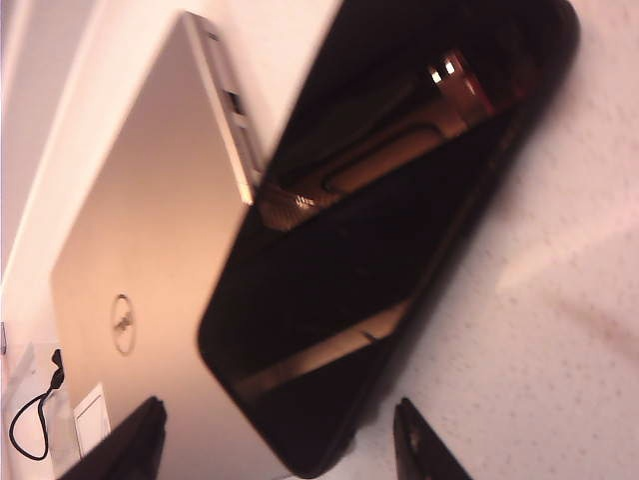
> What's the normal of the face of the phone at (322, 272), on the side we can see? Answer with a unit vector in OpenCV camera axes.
[-0.57, -0.07, -0.82]
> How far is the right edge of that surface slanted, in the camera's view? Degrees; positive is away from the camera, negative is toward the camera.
-34
